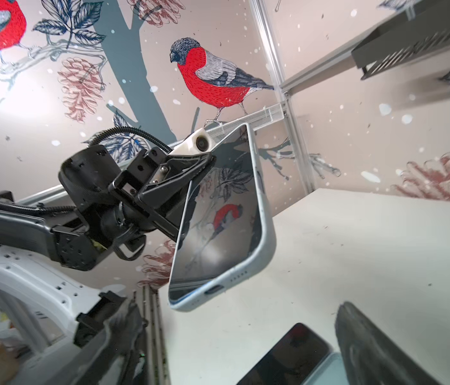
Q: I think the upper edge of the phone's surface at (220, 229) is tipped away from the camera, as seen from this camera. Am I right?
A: yes
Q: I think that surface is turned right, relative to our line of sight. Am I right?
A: no
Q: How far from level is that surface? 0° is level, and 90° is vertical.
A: 28 deg
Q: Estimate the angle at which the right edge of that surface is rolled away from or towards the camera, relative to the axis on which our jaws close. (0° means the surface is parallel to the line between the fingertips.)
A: 40 deg towards
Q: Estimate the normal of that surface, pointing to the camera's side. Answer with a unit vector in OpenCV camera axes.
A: x=-0.67, y=-0.59, z=-0.44
